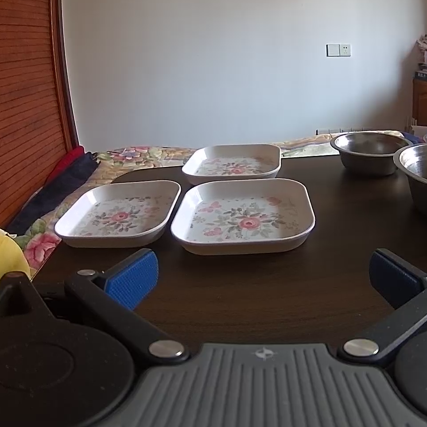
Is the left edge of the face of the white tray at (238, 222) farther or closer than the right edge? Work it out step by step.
Normal (right, down, forward): (-0.13, -0.87, -0.47)
Result: farther
